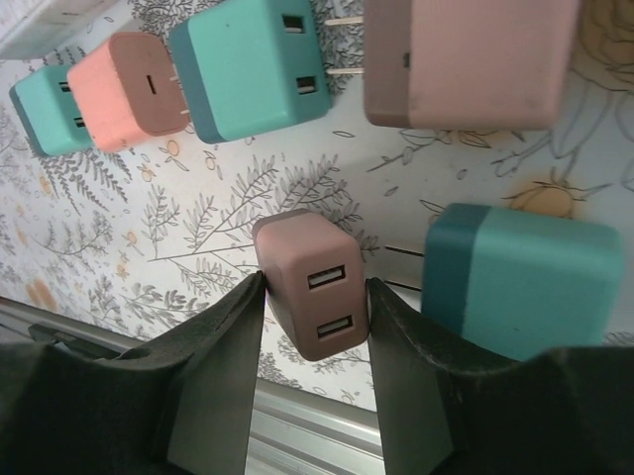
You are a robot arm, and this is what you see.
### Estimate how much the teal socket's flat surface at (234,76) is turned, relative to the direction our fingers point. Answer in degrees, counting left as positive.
32

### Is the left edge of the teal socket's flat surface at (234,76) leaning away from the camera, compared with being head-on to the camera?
Yes

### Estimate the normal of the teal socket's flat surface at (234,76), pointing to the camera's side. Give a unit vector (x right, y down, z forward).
(-0.50, 0.39, -0.77)

